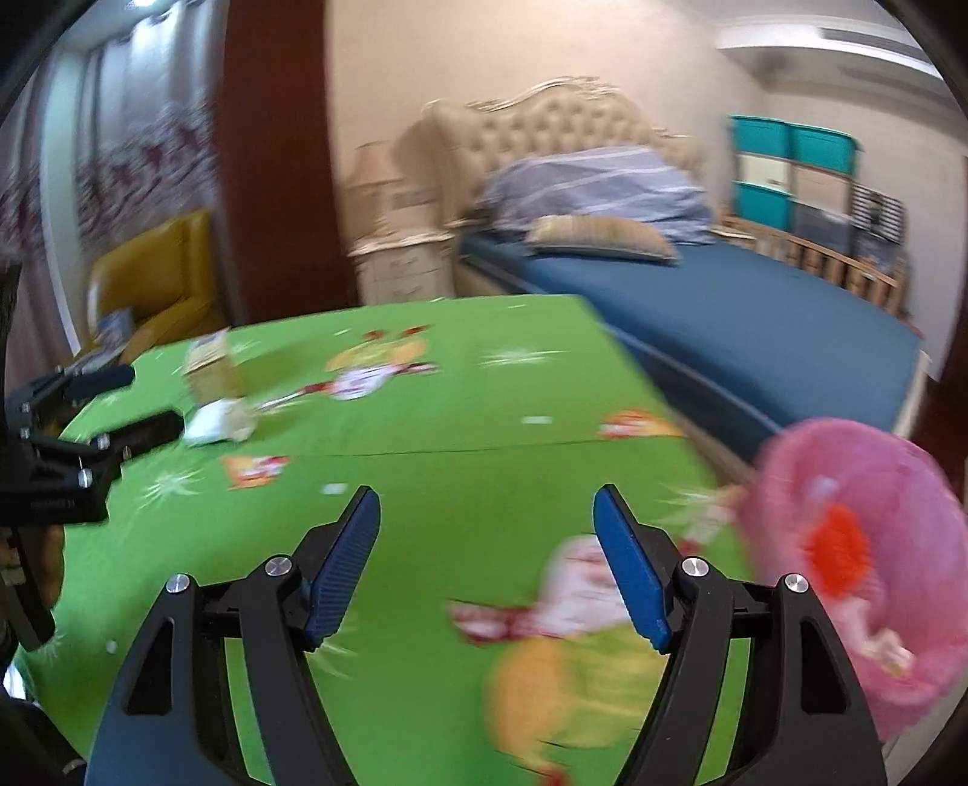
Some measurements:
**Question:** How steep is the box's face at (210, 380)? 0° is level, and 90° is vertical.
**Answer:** 89°

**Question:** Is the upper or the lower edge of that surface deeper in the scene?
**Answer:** lower

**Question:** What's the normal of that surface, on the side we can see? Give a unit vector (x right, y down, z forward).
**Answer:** (0.59, 0.39, -0.71)

